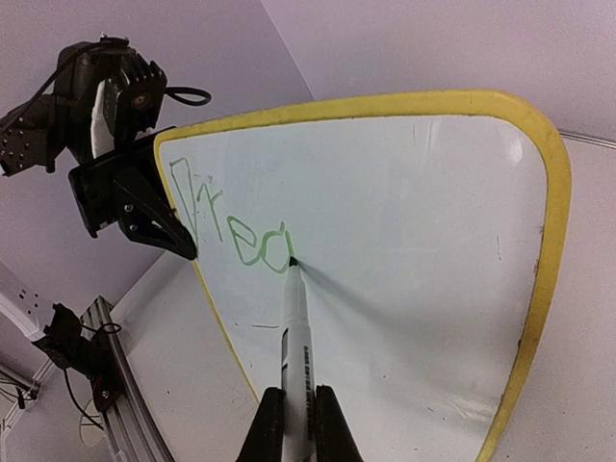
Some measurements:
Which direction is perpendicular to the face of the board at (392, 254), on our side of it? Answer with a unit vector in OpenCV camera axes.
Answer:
(-0.65, 0.42, -0.63)
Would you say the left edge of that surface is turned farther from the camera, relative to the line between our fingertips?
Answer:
yes
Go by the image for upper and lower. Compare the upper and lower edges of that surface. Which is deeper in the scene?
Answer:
lower
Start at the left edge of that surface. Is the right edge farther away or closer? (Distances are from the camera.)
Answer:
closer
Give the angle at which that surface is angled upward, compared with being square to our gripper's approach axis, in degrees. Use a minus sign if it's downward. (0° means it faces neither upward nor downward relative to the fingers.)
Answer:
-7
